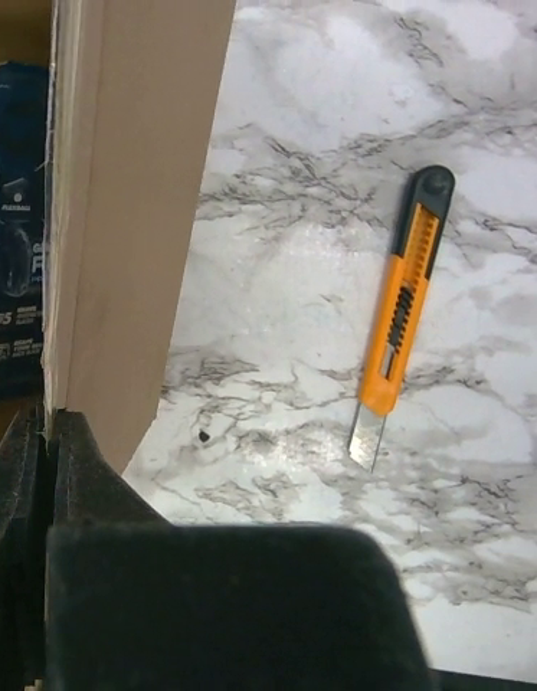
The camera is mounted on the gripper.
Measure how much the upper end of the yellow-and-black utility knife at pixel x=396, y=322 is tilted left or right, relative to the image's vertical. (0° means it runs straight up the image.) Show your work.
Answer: Ends: upper x=435, y=165; lower x=359, y=467
Result: right by 14 deg
